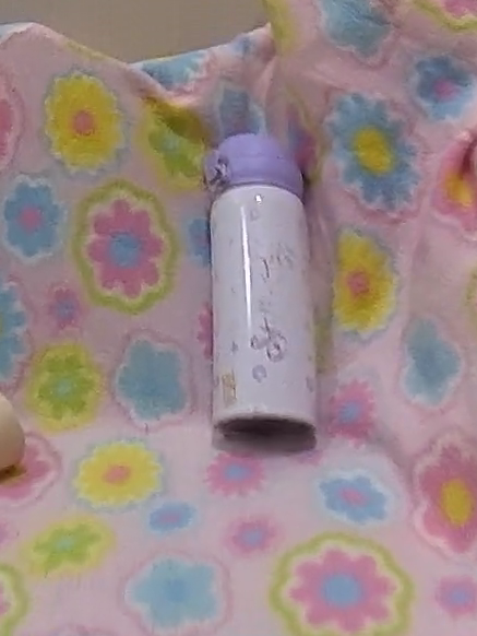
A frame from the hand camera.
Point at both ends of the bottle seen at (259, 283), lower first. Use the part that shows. (259, 433) and (251, 134)
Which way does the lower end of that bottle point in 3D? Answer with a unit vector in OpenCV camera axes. [-0.02, 0.92, -0.38]
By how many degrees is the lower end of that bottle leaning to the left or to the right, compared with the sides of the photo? right by 1°
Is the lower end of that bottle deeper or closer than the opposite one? closer
